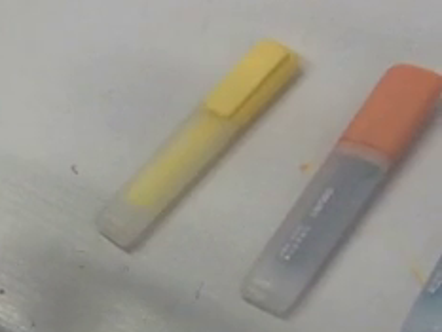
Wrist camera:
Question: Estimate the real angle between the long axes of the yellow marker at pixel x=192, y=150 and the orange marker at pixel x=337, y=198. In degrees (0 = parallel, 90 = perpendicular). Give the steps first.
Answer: Ends: lower x=109, y=239; upper x=287, y=47
Axis, upper to lower (right, down, forward): [-0.64, 0.73, -0.24]
Other ends: upper x=429, y=70; lower x=260, y=307
Other axis, lower to upper: [0.49, -0.82, 0.29]
Result: 10°

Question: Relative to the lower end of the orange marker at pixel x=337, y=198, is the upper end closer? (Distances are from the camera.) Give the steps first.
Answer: Ends: upper x=429, y=70; lower x=260, y=307
Axis, lower to upper (right, down, forward): [0.49, -0.82, 0.29]
Result: no

